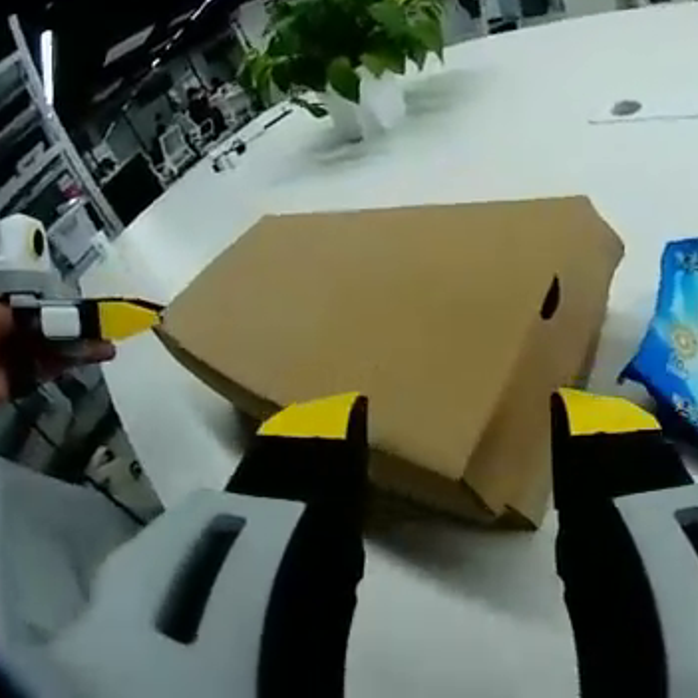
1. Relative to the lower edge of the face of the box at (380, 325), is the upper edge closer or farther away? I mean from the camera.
farther away
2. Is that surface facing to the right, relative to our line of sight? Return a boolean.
false
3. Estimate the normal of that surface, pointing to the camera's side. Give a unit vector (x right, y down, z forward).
x=-0.51, y=-0.62, z=-0.60
